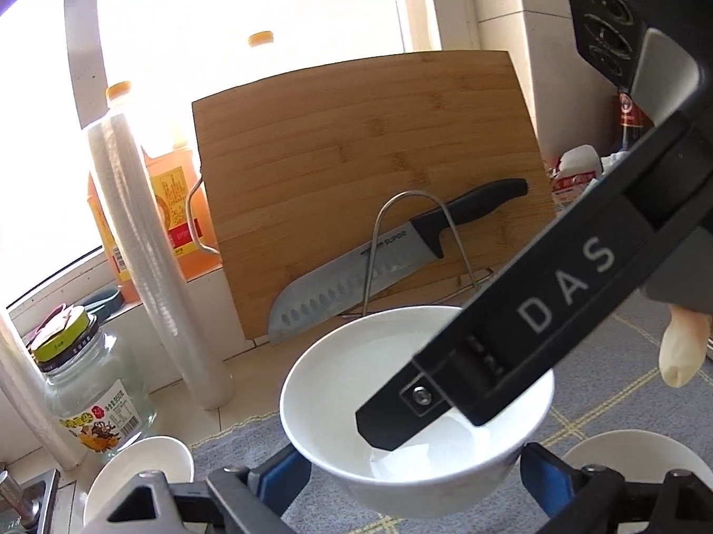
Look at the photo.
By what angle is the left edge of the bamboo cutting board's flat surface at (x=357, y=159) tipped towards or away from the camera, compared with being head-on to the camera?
7 degrees towards

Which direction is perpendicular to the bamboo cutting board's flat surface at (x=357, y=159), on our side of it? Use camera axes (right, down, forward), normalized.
x=0.12, y=-0.02, z=-0.99

